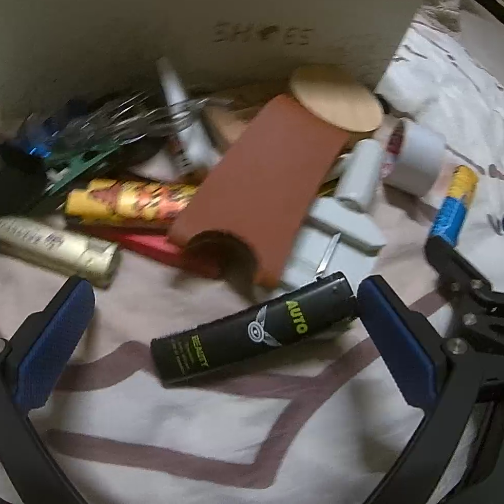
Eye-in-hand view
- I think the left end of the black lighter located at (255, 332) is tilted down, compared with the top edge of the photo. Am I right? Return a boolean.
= True
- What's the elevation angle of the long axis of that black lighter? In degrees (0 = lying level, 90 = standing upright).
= 19°.
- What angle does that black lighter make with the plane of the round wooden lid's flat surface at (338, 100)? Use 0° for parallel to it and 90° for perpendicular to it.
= 21°.
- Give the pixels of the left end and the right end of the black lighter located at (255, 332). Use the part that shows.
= (155, 364) and (351, 289)
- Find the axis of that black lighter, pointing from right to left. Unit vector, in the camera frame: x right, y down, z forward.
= [-0.93, 0.37, -0.03]
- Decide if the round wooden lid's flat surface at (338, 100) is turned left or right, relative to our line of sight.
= Right.
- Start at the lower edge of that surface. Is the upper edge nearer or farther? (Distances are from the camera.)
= Farther.
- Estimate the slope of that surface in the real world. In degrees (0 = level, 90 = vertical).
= 2°.
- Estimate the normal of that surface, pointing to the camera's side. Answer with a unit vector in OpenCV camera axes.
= [0.25, -0.38, -0.89]
